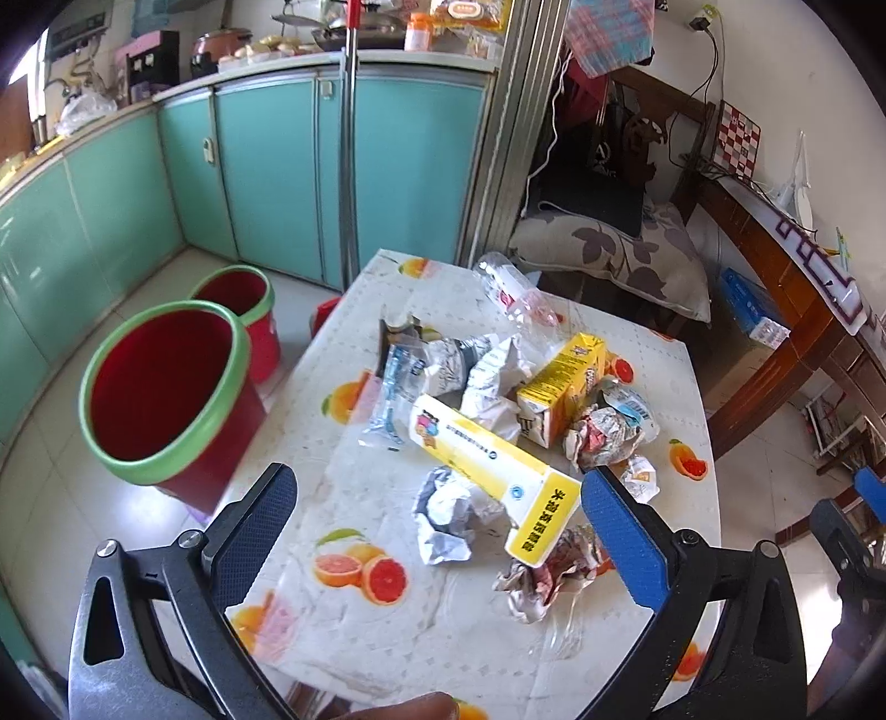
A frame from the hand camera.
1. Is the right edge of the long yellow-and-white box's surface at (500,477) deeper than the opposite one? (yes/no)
no
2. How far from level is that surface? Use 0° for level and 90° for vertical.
58°
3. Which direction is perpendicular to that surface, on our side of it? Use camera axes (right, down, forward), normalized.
[-0.61, -0.03, -0.79]
